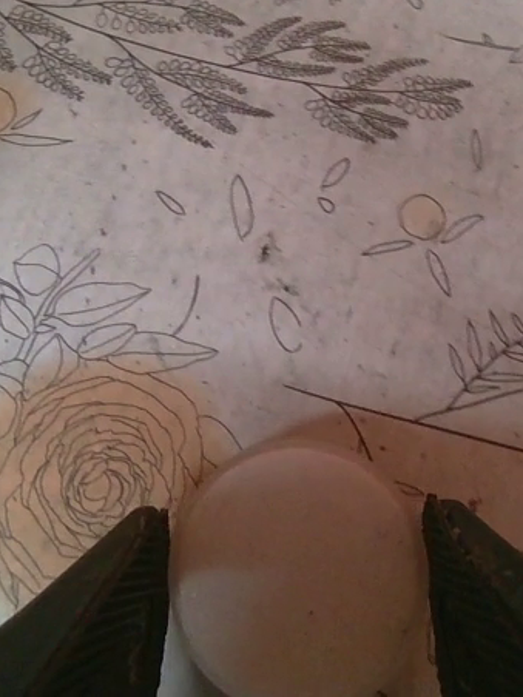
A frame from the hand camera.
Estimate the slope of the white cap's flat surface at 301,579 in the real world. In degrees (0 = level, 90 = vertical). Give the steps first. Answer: Normal (right, down, forward): [-0.04, -0.25, -0.97]
Up: [-0.02, -0.19, -0.98]
Result: 4°
